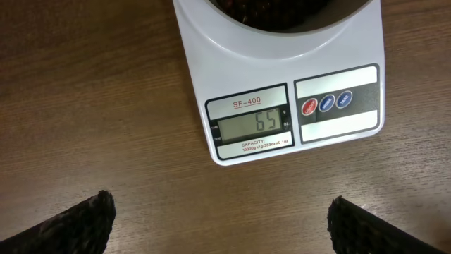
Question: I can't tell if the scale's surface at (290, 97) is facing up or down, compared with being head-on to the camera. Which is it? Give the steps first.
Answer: Normal (right, down, forward): x=0.01, y=0.30, z=-0.95
Result: down

